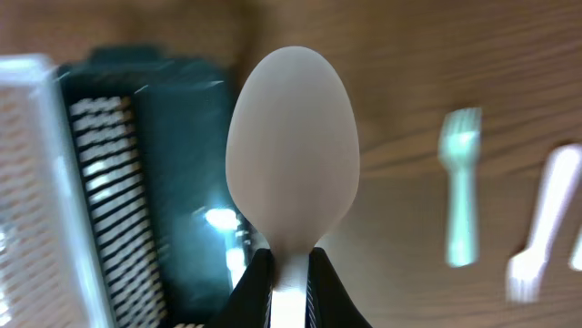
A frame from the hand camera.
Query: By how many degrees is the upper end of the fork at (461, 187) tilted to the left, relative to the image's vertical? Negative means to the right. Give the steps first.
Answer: Ends: upper (458, 109); lower (465, 268)
Result: 2
